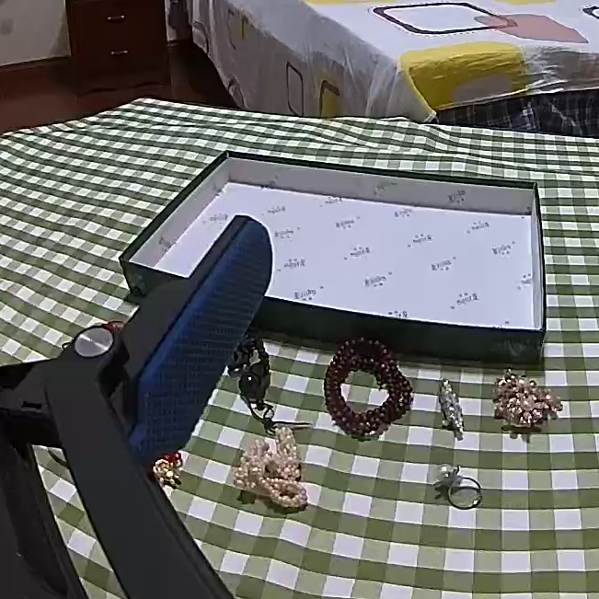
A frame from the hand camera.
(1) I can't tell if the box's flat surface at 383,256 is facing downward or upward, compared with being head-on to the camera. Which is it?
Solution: up
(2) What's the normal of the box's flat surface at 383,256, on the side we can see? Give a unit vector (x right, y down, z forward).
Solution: [-0.10, -0.75, -0.66]
